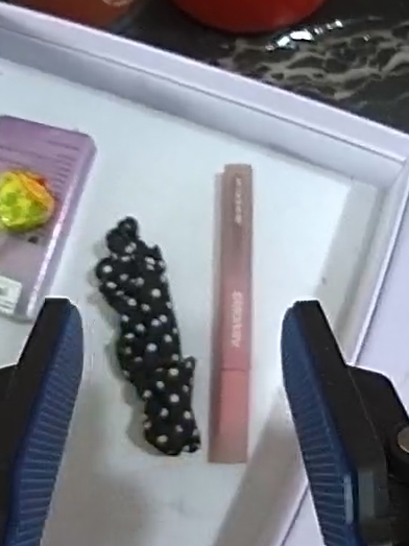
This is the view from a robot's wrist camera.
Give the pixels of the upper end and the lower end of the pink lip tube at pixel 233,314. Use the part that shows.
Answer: 236,163 and 227,464
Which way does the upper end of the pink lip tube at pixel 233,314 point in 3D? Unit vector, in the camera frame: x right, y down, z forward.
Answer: (0.04, -0.98, 0.19)
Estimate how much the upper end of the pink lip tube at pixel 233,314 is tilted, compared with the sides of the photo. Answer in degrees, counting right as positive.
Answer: 2
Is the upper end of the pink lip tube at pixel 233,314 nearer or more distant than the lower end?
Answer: More distant.
